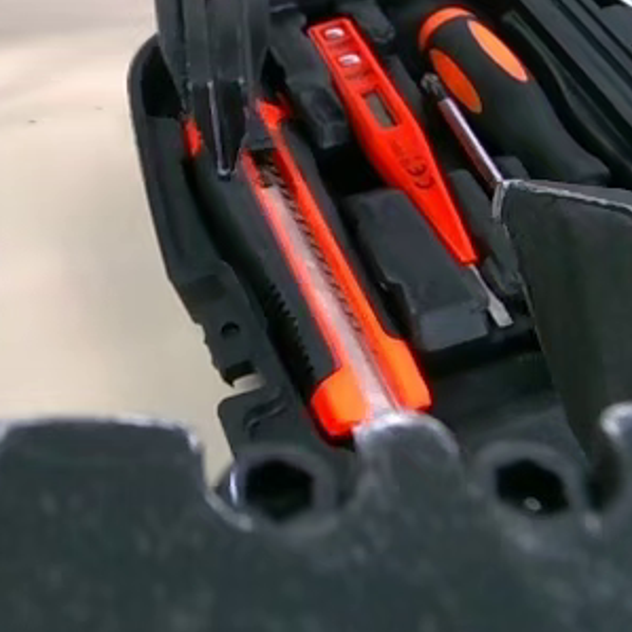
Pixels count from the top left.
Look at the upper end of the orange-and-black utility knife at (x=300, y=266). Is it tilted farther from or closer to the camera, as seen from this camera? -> farther
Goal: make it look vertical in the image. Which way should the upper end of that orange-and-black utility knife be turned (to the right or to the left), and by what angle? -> turn it right by 27 degrees
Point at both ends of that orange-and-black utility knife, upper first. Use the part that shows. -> (x=223, y=112) and (x=382, y=430)
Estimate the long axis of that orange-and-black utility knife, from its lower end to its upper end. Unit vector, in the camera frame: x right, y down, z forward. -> x=-0.39, y=-0.81, z=0.44
